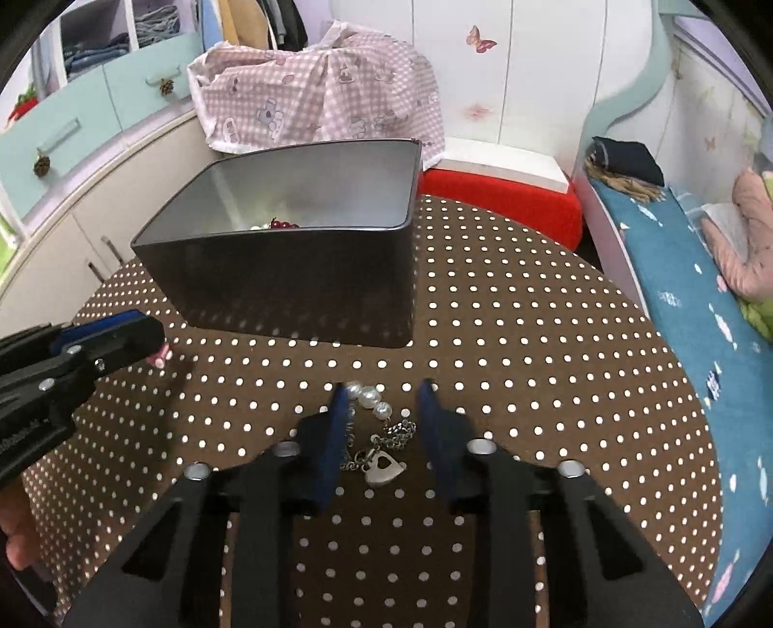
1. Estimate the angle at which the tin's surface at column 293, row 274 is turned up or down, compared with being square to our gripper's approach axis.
39° down.
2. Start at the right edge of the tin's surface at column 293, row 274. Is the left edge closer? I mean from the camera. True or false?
False.
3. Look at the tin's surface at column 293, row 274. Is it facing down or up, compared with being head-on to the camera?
Down.
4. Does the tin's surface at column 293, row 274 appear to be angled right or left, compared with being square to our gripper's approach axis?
Left.
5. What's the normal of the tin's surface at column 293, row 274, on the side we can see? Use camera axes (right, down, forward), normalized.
[-0.13, 0.78, -0.61]
